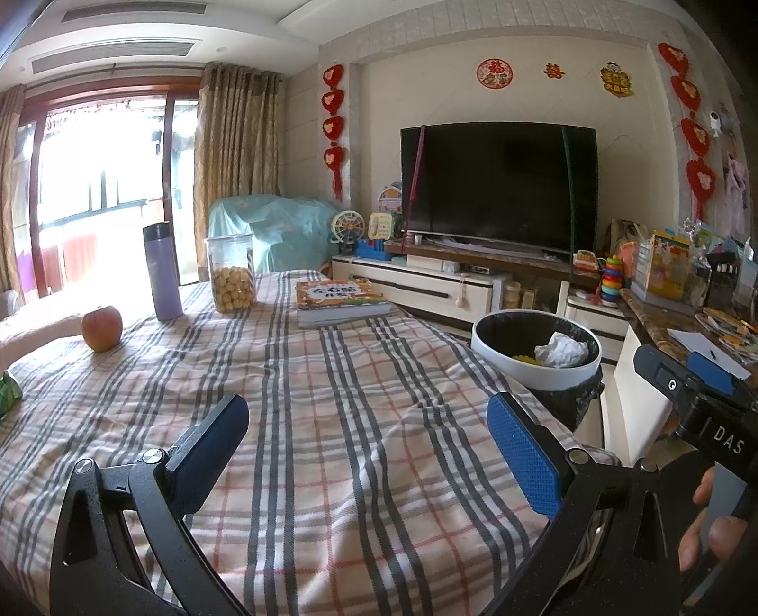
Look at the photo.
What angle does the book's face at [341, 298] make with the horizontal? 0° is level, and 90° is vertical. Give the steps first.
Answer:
Normal (right, down, forward): x=0.03, y=-0.93, z=-0.36
Up: x=0.00, y=-0.93, z=-0.36
Result: 1°
